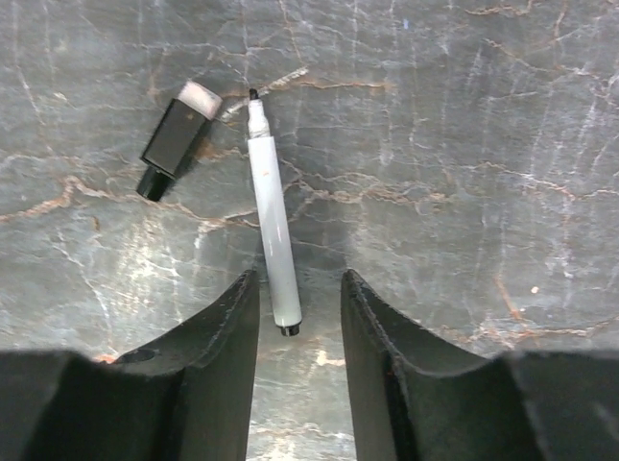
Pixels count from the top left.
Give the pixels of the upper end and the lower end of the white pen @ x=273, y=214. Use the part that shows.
x=253, y=89 and x=292, y=335
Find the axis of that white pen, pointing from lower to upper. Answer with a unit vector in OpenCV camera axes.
(-0.14, -0.97, -0.21)
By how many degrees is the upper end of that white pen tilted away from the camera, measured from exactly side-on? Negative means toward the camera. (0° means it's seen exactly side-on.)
-10
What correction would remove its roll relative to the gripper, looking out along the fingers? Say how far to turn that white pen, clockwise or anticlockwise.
Turn it clockwise by 10 degrees.
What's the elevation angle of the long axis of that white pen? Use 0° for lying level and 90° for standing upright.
0 degrees.
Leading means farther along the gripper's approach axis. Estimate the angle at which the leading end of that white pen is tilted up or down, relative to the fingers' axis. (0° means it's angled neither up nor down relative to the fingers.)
Up by 51 degrees.
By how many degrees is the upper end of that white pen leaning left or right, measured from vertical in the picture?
Left by 9 degrees.
